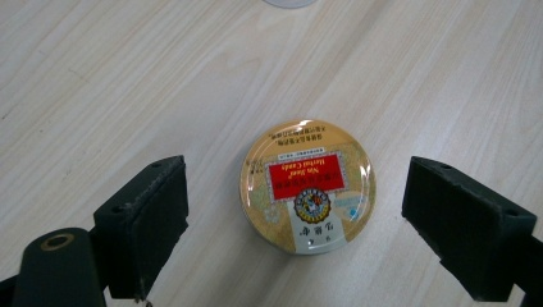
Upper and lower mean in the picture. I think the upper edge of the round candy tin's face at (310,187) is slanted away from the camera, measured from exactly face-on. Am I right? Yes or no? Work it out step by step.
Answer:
Normal (right, down, forward): (0.01, -0.27, -0.96)
Result: Yes.
